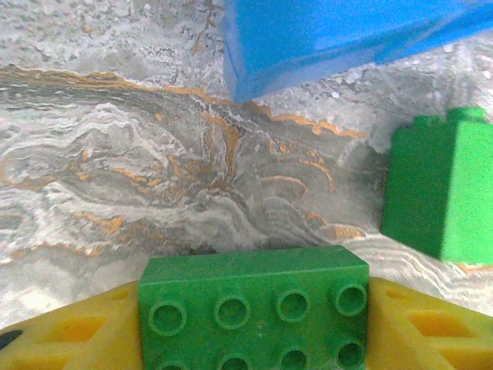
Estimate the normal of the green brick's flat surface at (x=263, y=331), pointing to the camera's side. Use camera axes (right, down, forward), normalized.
(0.10, 0.02, -0.99)
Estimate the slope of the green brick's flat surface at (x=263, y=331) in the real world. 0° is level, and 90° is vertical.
4 degrees
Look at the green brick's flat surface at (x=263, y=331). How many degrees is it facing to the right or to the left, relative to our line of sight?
10 degrees right
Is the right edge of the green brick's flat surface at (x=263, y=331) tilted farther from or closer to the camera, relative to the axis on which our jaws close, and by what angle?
7 degrees farther
